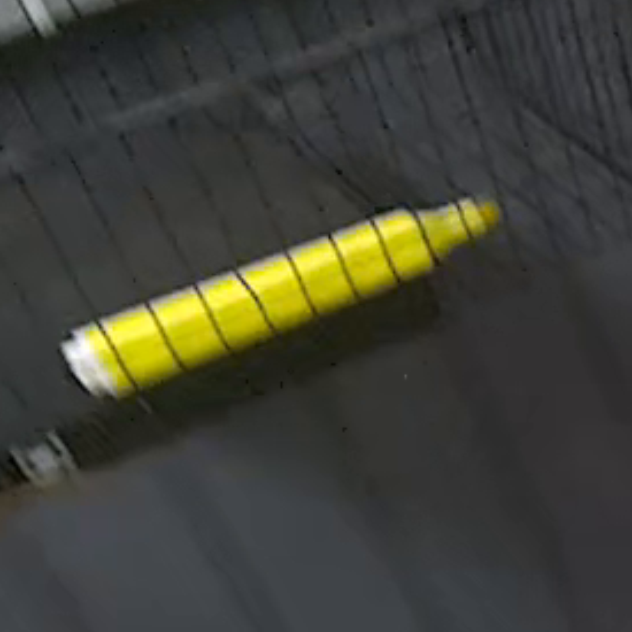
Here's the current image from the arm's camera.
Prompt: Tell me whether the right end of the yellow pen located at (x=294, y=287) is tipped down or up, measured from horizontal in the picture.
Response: up

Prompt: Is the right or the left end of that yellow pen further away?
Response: right

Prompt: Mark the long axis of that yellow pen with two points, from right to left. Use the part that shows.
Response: (x=497, y=208) and (x=72, y=373)

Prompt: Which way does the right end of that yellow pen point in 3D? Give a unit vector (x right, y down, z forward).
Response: x=0.89, y=-0.41, z=0.20

